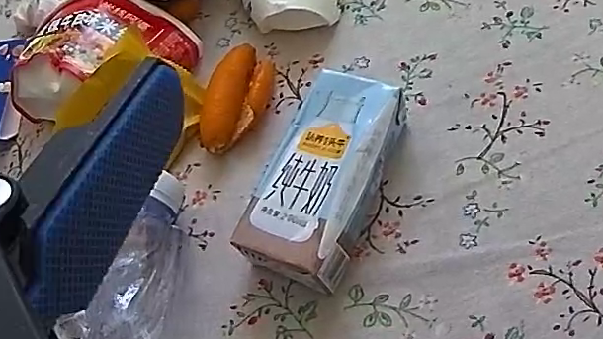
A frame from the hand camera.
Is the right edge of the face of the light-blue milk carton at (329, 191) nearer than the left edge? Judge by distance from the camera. yes
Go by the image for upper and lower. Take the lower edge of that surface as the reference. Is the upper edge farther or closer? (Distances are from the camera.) farther
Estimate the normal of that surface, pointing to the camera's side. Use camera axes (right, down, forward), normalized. x=-0.27, y=-0.52, z=-0.81
